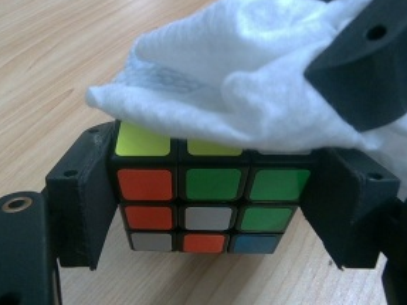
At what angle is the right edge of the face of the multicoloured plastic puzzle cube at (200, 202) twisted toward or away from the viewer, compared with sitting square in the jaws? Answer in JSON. {"direction": "toward", "degrees": 1}
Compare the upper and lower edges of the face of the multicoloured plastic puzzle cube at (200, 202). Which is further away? Lower
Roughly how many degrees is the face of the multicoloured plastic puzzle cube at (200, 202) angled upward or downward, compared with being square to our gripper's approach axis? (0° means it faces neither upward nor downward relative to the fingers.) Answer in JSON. {"direction": "down", "degrees": 24}
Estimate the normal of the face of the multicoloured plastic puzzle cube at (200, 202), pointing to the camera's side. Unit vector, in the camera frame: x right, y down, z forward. (0.04, 0.70, -0.72)
